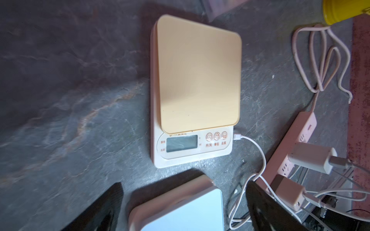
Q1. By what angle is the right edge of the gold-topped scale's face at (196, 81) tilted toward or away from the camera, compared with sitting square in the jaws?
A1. 27 degrees away from the camera

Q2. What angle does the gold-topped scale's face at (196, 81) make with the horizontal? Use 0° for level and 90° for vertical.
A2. 2 degrees

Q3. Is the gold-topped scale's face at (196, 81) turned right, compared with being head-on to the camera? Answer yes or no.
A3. yes

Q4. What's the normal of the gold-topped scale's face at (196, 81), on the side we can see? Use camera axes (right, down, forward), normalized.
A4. (0.46, 0.12, -0.88)

